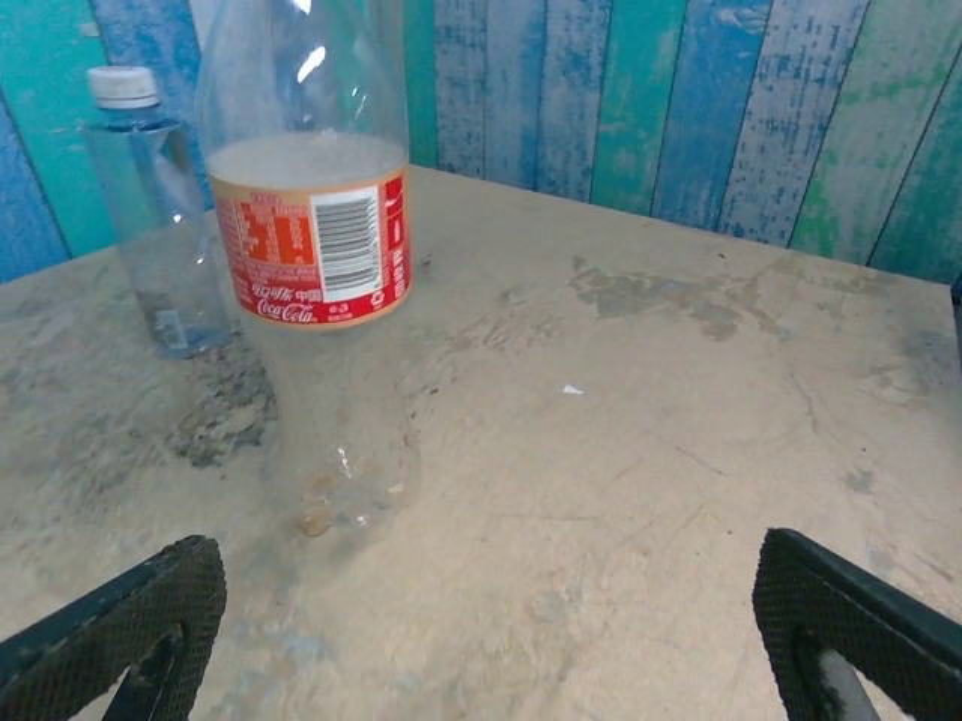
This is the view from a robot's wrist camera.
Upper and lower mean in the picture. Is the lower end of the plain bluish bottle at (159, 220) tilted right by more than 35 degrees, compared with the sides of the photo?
No

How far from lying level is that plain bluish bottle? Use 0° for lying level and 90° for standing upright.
87 degrees

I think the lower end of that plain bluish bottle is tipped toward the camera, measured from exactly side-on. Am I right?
No

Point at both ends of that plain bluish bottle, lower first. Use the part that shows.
(198, 354) and (115, 67)

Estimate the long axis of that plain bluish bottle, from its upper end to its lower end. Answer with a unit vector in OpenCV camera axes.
(-0.01, 0.84, 0.54)

